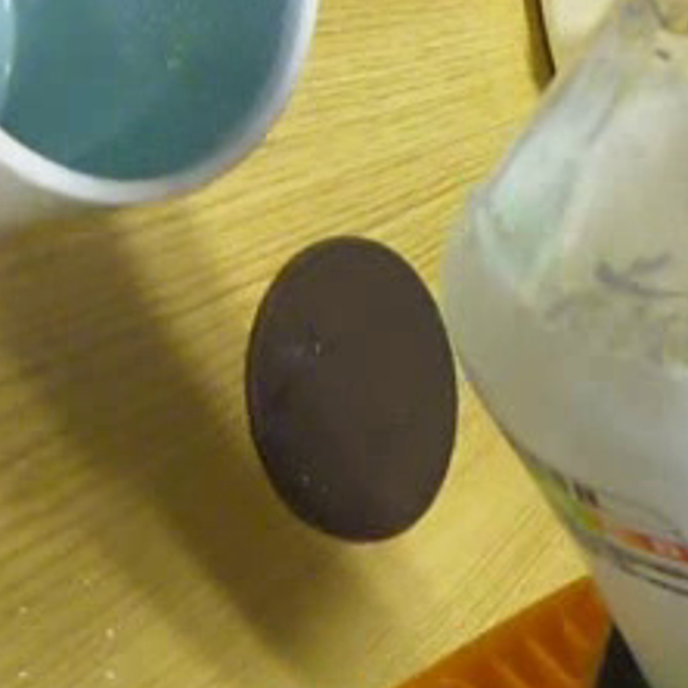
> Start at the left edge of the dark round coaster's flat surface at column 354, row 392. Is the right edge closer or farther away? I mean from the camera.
farther away
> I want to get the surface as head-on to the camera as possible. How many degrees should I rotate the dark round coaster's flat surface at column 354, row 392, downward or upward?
turn it 2 deg upward
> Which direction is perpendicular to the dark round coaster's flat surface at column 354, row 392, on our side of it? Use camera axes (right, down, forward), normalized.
(0.70, -0.01, -0.72)
